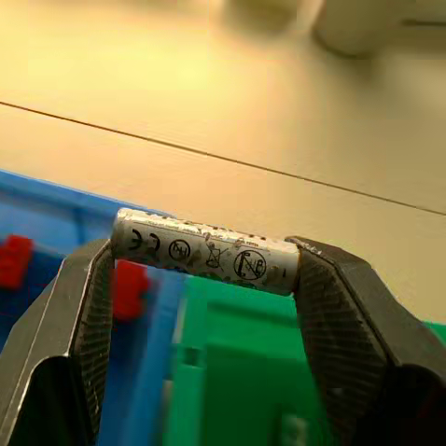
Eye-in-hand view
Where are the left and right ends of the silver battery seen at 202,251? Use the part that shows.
113,228 and 297,275
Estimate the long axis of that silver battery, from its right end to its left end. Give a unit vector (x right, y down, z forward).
x=-0.97, y=-0.24, z=-0.08
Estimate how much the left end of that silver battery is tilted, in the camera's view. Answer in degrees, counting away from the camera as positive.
-2
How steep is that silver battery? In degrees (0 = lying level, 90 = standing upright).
7°
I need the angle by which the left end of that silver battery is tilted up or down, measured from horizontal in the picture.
Up by 14°
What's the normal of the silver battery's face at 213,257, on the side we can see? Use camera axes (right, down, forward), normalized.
x=0.08, y=0.06, z=-1.00
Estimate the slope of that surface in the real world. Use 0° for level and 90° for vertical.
35°
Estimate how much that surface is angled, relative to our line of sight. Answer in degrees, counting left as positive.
-3
